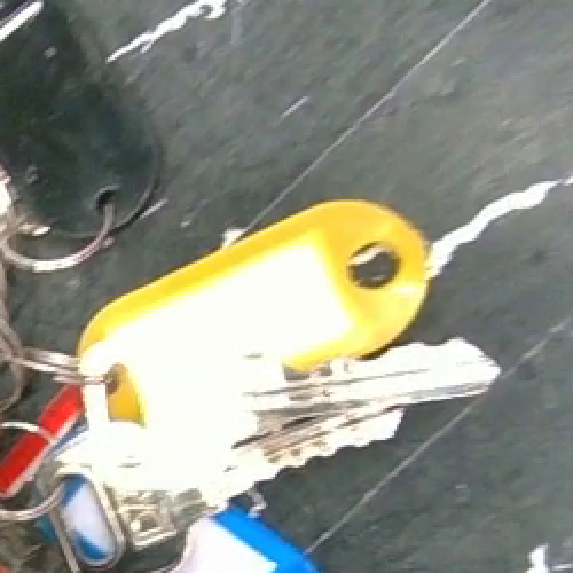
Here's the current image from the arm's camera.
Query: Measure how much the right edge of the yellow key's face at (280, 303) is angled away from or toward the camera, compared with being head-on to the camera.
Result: toward by 2 degrees
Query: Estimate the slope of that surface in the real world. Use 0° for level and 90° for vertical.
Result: 8 degrees
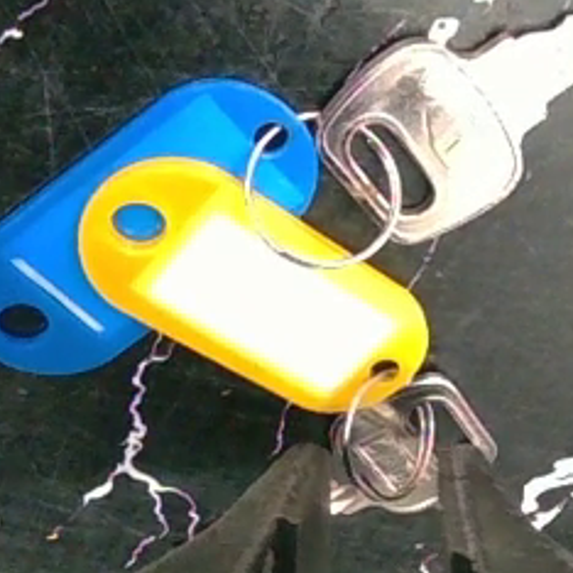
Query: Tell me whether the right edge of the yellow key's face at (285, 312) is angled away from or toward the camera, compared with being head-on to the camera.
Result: away
